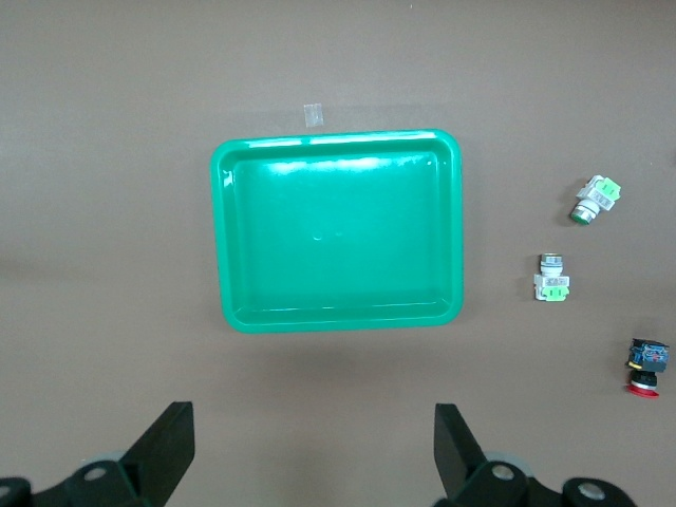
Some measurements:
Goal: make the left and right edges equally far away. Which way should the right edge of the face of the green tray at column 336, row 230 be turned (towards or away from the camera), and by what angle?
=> Turn it 1° away from the camera
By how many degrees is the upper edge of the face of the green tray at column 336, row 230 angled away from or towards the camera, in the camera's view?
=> 6° towards the camera
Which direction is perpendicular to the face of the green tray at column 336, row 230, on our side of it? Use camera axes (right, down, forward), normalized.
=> [-0.02, 0.15, -0.99]
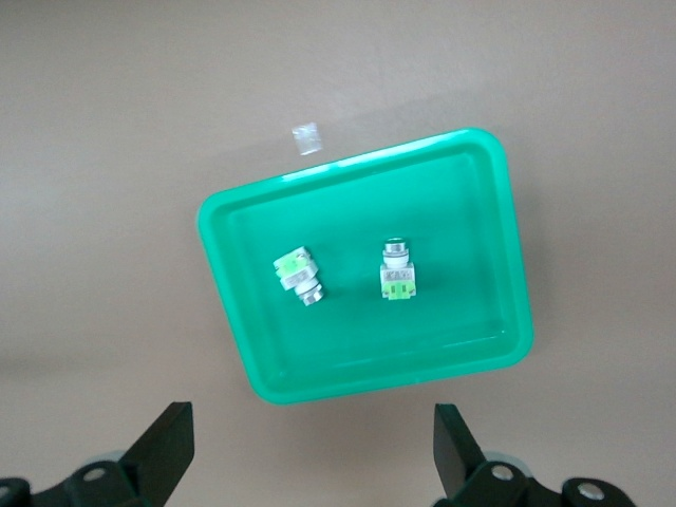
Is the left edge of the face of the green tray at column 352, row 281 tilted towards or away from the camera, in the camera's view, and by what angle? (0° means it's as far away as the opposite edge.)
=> 4° away from the camera
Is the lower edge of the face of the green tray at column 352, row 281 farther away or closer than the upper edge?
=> Farther away
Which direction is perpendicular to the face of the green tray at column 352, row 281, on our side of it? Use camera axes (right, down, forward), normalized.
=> [-0.10, 0.27, -0.96]
